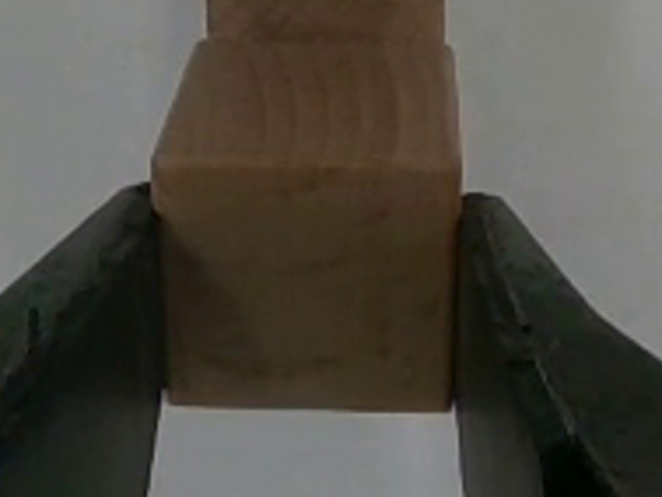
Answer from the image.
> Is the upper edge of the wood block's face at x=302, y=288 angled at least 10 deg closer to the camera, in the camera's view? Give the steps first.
Normal (right, down, forward): [0.03, 0.55, -0.84]
Result: Yes
